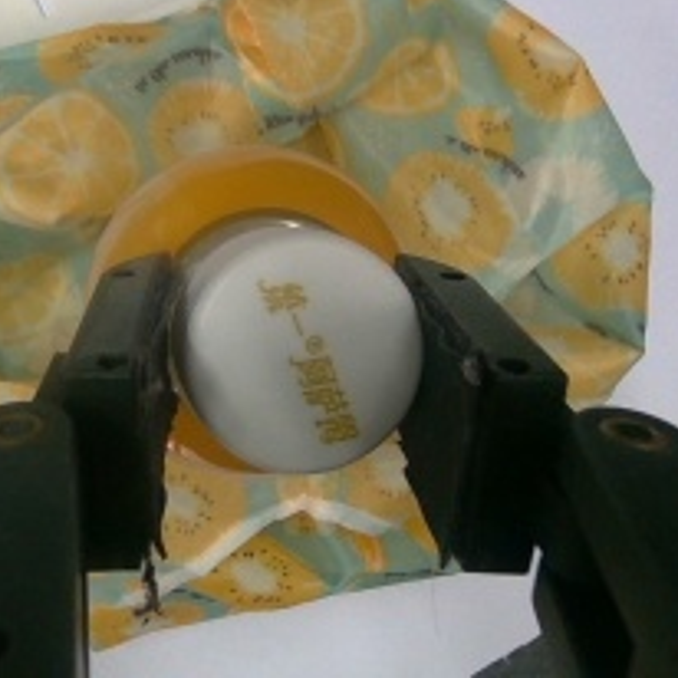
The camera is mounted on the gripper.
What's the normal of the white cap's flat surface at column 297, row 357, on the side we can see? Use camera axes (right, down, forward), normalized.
x=0.23, y=0.05, z=-0.97
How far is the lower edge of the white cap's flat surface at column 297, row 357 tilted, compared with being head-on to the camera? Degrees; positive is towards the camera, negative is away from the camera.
-5
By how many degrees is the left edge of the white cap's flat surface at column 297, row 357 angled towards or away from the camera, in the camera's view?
towards by 10°
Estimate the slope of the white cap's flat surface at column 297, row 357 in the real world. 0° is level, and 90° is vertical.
7°
